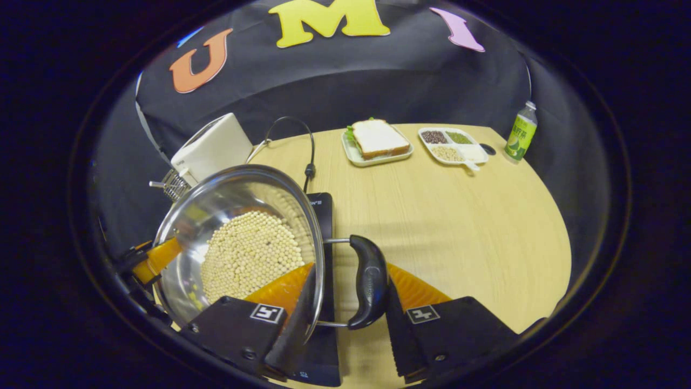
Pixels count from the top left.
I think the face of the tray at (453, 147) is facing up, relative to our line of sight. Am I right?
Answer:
Yes.
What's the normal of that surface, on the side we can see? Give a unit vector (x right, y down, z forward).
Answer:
x=-0.15, y=-0.60, z=-0.79
